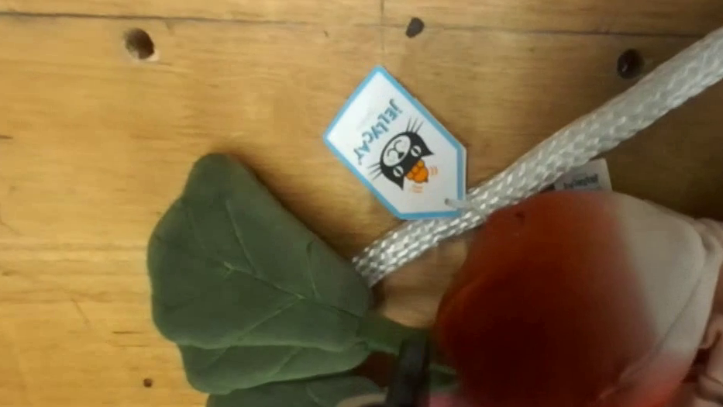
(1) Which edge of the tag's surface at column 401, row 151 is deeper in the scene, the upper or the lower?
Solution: The lower edge.
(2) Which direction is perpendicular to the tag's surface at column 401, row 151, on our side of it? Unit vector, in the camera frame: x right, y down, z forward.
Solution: (-0.26, 0.24, -0.93)
